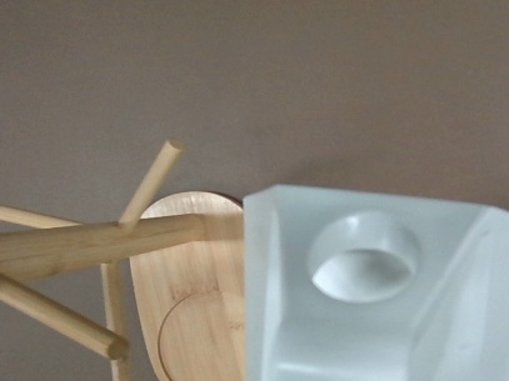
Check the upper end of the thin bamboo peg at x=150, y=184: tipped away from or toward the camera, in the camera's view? toward the camera
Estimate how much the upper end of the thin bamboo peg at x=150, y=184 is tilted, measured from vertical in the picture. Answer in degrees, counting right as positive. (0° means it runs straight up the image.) 31
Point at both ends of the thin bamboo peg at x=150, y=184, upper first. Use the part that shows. x=178, y=139 and x=123, y=230
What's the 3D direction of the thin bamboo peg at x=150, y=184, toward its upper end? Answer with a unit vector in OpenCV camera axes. [0.52, -0.67, -0.54]
